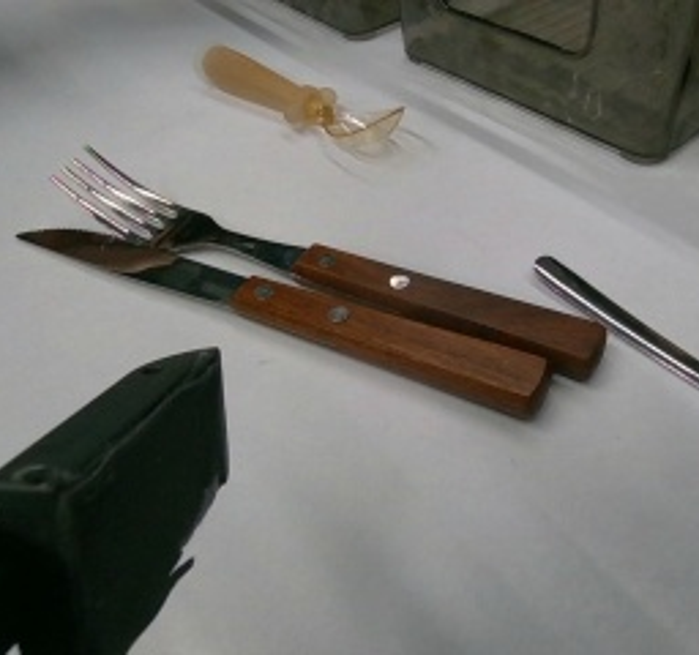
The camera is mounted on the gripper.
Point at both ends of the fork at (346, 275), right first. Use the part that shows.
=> (603, 348) and (48, 191)
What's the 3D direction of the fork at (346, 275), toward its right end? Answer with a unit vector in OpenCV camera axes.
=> (0.81, 0.27, -0.52)
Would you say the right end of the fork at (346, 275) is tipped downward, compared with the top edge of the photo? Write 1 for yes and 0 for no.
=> 1
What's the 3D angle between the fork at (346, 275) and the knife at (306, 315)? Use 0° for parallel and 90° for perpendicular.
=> 1°
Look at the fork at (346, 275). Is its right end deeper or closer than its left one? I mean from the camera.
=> Closer
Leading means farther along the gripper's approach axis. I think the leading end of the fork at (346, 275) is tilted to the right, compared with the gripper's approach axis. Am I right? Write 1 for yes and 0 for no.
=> 0
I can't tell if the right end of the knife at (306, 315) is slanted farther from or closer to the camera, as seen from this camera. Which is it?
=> Closer to the camera
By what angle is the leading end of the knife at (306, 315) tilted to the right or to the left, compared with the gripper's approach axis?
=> To the left by 63°
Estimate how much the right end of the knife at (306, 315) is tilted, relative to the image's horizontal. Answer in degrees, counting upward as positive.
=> -18
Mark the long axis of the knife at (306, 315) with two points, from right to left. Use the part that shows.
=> (545, 393) and (22, 221)
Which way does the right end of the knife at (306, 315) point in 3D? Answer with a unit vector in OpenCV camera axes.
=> (0.82, 0.27, -0.51)
